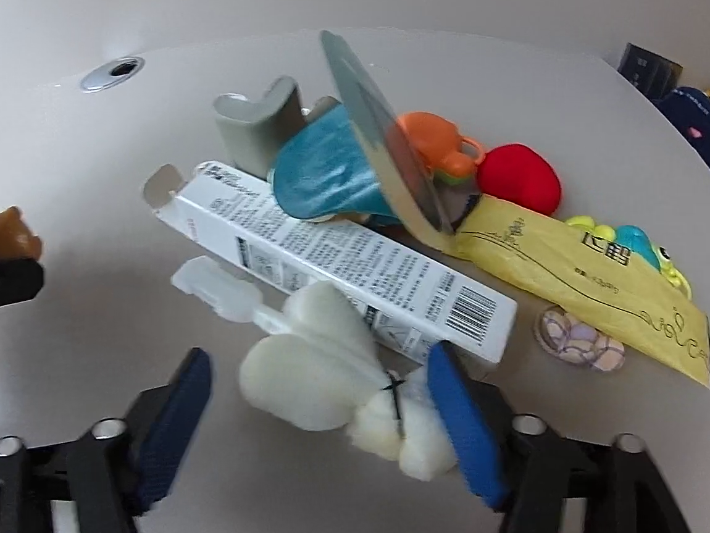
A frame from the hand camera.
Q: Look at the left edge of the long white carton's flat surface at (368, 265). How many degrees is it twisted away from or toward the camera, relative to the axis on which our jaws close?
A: 0°
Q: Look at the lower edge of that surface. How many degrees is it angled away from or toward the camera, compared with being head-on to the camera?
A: Toward by 34°
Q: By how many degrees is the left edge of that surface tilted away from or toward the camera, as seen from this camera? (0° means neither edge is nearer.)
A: Toward by 8°
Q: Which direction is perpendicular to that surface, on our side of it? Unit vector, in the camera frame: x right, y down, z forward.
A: (0.08, -0.55, -0.83)
